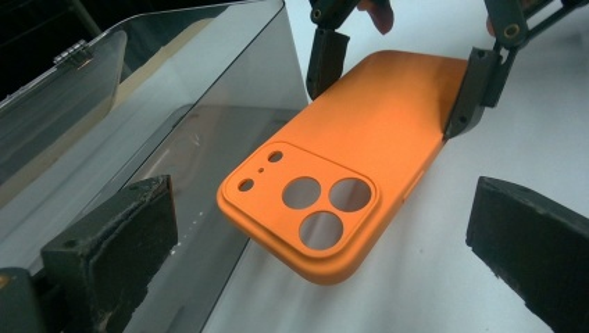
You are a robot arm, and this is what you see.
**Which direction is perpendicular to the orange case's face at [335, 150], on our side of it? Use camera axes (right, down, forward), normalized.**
[-0.23, -0.65, -0.73]

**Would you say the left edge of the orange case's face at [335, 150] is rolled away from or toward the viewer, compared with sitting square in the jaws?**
away

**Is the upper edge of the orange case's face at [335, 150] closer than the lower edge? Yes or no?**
no

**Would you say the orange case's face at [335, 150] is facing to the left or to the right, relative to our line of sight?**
left

